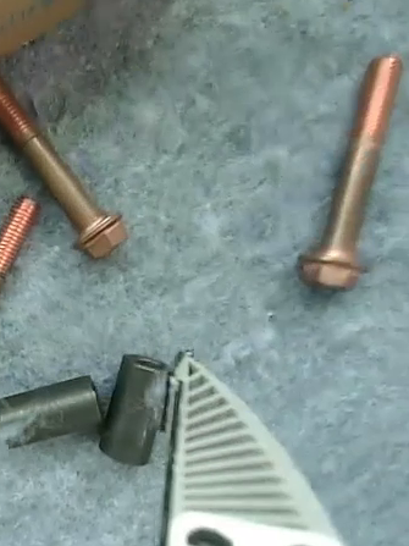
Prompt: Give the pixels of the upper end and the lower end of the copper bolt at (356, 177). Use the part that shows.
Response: (387, 54) and (327, 288)

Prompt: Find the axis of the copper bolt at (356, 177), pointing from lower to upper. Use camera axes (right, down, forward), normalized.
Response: (0.23, -0.97, 0.08)

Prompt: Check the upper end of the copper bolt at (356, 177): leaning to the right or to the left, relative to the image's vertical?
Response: Right

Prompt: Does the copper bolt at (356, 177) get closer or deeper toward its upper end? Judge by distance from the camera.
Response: Deeper

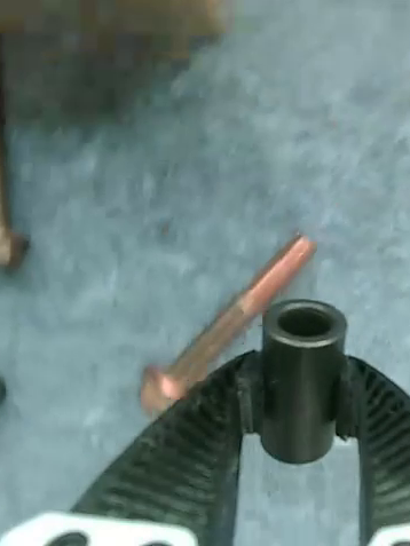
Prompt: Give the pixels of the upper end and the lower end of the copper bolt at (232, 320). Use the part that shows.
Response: (311, 239) and (144, 410)

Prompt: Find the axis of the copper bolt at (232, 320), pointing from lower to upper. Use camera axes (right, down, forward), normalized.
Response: (0.68, -0.71, -0.18)

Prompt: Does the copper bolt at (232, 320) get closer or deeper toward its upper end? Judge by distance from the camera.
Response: Closer

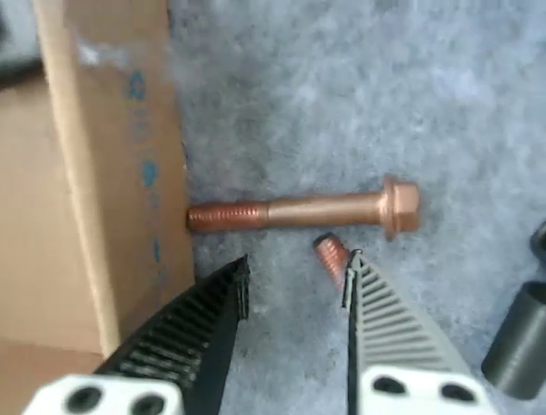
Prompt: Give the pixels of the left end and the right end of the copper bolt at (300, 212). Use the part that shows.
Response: (186, 220) and (420, 204)

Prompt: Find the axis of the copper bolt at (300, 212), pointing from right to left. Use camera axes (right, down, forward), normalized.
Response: (-0.95, 0.07, 0.30)

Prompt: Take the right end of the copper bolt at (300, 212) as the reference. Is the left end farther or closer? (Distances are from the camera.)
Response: Farther

